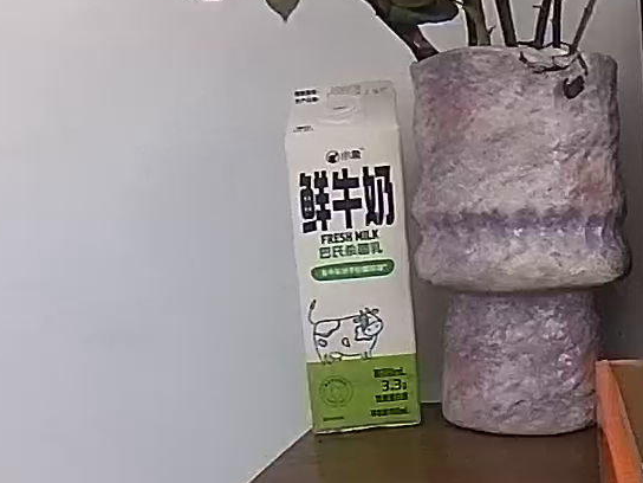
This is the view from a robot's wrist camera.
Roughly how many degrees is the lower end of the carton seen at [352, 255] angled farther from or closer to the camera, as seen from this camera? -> farther by 3°
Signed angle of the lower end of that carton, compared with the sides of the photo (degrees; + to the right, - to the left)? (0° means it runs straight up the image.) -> 4
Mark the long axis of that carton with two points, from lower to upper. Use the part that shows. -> [365, 431] and [341, 82]
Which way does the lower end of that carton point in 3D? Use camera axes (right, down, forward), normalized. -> x=0.09, y=1.00, z=0.02
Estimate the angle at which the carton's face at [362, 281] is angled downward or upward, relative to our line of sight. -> down by 5°
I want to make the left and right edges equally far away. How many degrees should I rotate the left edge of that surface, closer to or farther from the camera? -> turn it closer to the camera by 4°
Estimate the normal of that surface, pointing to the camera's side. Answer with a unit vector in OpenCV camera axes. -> x=-0.11, y=0.04, z=-0.99
